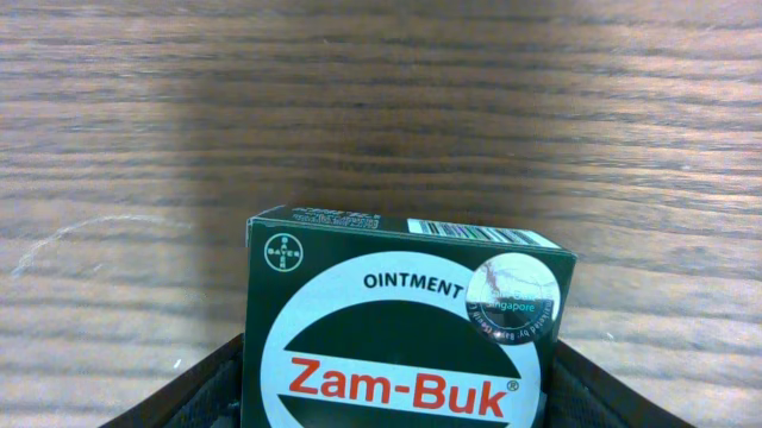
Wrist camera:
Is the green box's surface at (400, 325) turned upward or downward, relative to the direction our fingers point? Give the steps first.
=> Normal (right, down, forward): [-0.01, 0.11, -0.99]
Fingers: [0.01, -0.44, 0.90]
Result: up
